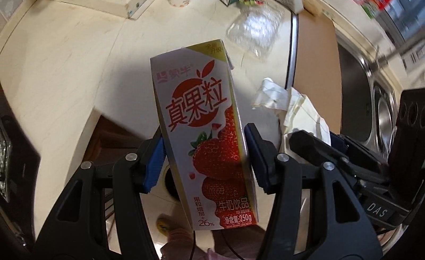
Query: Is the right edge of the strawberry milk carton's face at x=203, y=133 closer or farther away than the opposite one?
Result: closer
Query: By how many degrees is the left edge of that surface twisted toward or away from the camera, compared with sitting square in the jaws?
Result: away by 7°
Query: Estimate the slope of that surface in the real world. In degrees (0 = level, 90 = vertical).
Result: 20°
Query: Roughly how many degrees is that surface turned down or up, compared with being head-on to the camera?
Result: down by 6°
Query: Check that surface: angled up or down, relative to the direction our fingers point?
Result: up
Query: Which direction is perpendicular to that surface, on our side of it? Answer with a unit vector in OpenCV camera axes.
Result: [-0.08, 0.09, -0.99]
